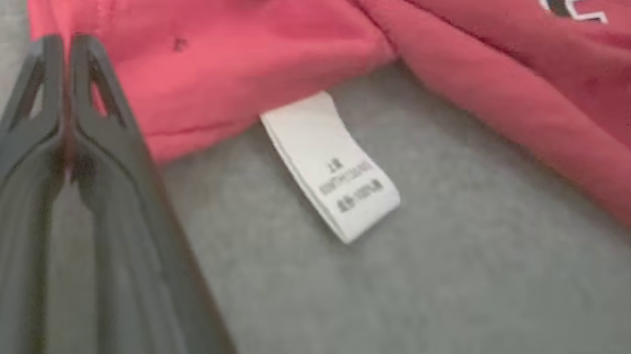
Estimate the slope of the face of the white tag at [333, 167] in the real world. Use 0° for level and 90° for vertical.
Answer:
4°
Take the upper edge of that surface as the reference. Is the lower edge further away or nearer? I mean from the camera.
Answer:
nearer
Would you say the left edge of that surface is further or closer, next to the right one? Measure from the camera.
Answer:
closer
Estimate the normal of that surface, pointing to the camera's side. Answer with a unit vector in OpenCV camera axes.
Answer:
(0.55, -0.41, -0.73)
